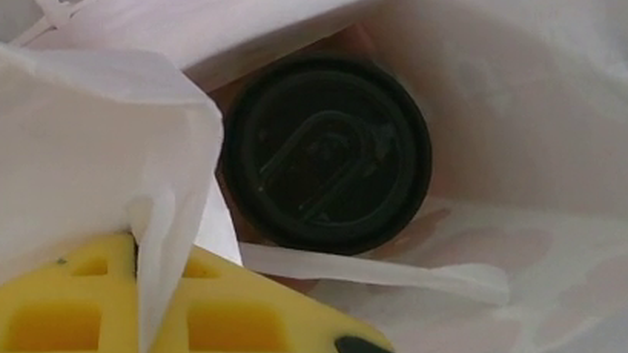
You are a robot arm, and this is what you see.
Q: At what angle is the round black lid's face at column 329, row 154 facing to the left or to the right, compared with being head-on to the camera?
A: 9 degrees right
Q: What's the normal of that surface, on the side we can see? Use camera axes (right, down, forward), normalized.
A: (0.13, 0.02, -0.99)
